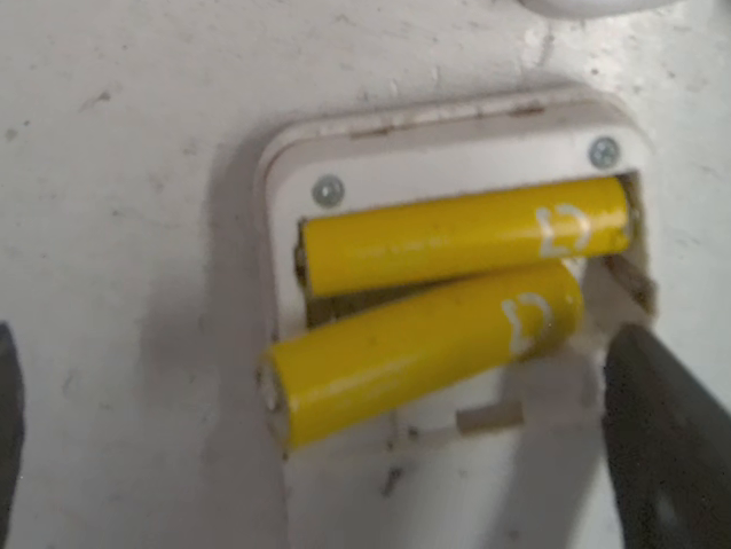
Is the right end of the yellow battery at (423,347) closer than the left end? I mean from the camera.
no

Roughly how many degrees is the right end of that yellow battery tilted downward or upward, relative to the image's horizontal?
up by 20°

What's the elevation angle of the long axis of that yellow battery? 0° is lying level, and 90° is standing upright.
11°

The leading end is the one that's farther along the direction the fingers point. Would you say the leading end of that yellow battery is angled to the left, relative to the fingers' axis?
no

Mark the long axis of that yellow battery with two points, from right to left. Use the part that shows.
(581,289) and (265,404)

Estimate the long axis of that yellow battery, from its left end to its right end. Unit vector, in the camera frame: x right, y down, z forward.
[0.93, -0.29, 0.24]

